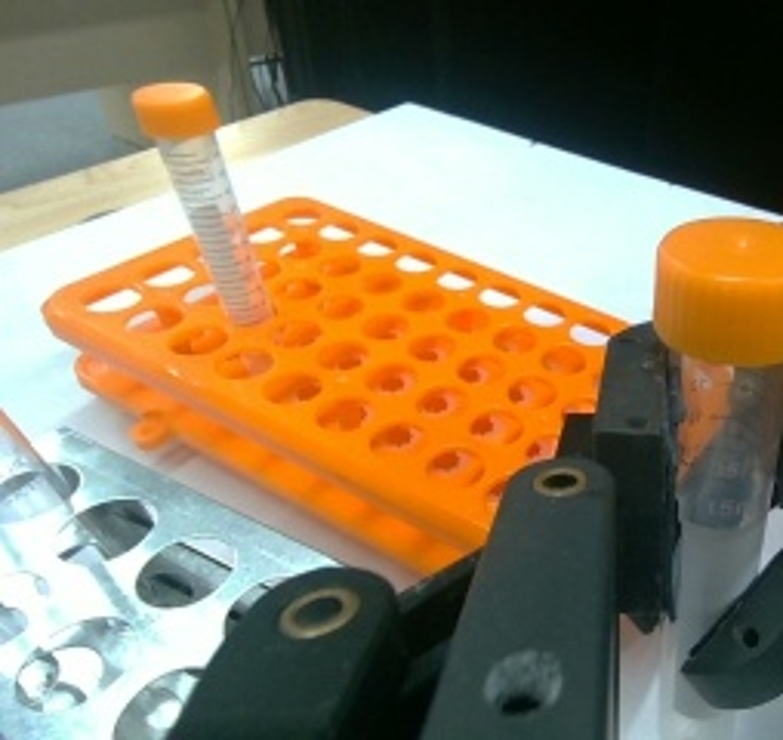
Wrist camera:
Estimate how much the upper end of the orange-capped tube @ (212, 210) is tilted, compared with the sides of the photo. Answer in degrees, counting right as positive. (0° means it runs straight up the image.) -19
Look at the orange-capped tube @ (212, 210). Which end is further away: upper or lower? The lower end.
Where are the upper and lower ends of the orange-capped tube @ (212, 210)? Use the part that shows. (168, 83) and (251, 323)
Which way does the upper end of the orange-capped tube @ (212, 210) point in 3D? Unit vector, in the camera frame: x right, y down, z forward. [-0.14, -0.77, -0.62]
